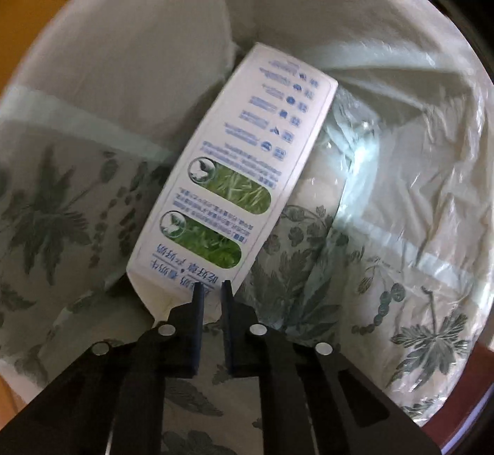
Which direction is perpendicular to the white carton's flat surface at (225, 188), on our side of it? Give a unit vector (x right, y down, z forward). [0.07, 0.08, -0.99]
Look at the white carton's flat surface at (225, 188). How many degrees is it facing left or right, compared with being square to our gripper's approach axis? Left by 6°.
